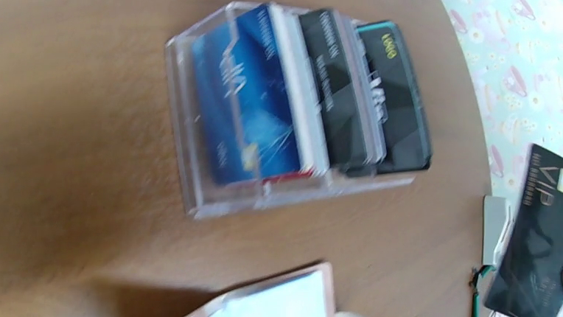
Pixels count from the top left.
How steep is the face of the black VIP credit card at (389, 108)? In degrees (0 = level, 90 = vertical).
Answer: 53°
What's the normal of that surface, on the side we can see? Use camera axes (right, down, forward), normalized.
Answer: x=-0.29, y=-0.02, z=-0.96
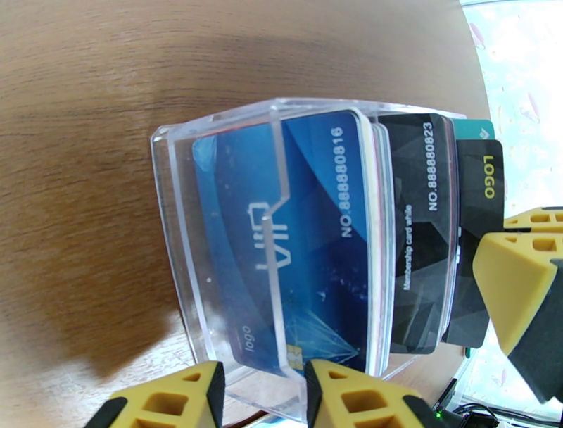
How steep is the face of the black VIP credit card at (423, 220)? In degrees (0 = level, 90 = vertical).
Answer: 49°
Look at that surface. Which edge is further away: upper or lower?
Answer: lower
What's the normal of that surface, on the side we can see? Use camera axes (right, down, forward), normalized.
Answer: x=-0.18, y=0.22, z=-0.96
